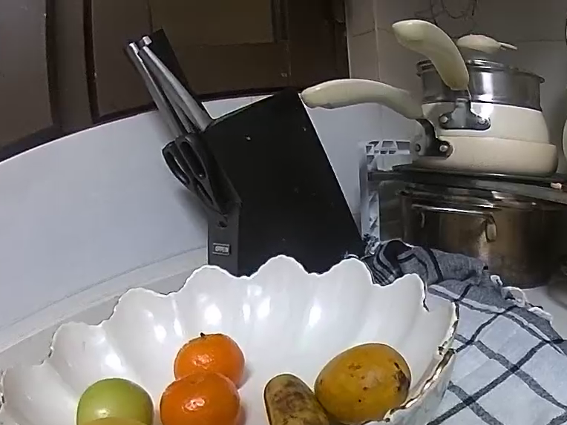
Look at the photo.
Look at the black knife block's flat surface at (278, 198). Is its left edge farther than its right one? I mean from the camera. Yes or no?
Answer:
no
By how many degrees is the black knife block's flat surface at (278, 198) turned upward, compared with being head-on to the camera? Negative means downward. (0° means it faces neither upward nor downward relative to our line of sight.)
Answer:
0
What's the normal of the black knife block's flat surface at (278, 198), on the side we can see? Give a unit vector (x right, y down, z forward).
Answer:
[0.48, 0.03, -0.88]
